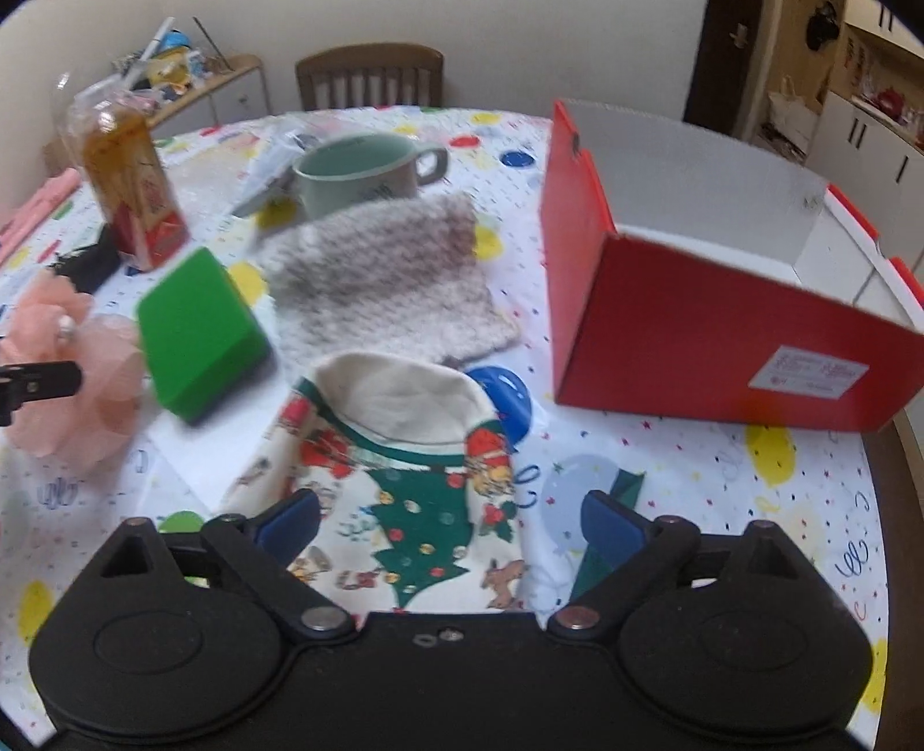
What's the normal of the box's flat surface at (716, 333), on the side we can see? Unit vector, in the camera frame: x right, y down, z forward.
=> (-0.14, 0.81, -0.58)
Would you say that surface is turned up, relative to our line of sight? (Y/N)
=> N
